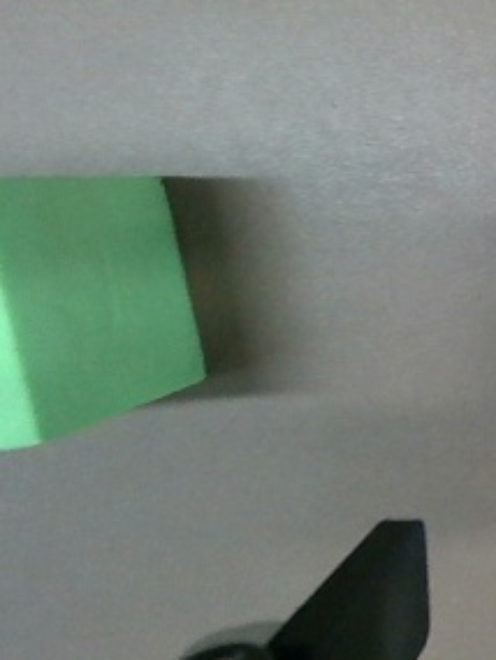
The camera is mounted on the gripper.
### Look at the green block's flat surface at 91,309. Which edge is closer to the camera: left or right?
Left.

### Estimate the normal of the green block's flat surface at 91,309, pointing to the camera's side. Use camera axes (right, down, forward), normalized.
x=0.85, y=-0.13, z=-0.51

